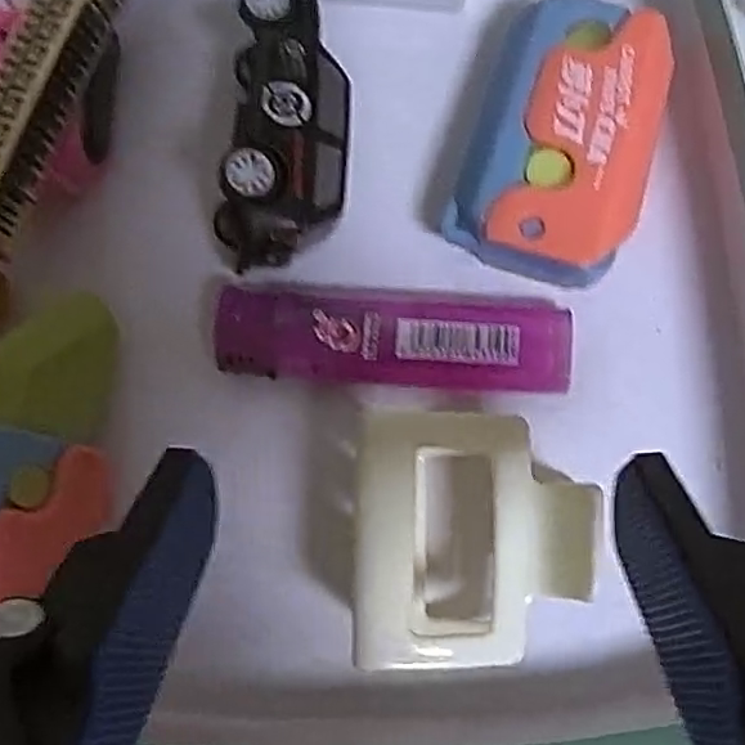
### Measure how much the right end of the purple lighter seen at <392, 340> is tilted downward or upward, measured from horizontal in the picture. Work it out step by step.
Ends: right <572, 350>; left <211, 326>
Result: 4 degrees downward

